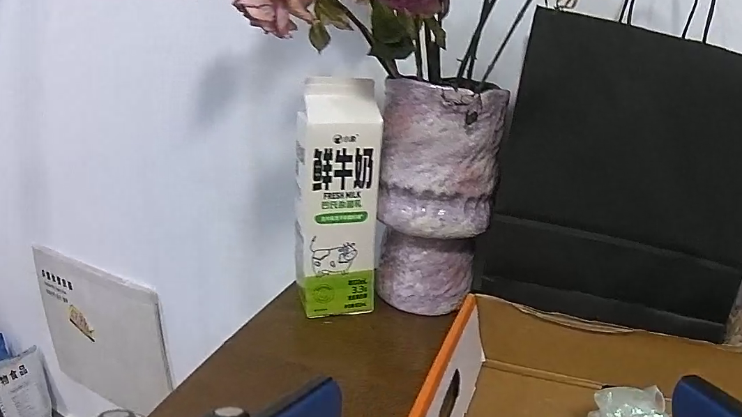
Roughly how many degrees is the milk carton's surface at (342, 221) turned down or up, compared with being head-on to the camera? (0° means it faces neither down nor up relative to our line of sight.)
20 degrees down
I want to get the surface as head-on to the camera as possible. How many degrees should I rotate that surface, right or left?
turn it 13 degrees left
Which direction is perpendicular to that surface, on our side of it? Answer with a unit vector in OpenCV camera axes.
(0.25, 0.31, -0.92)
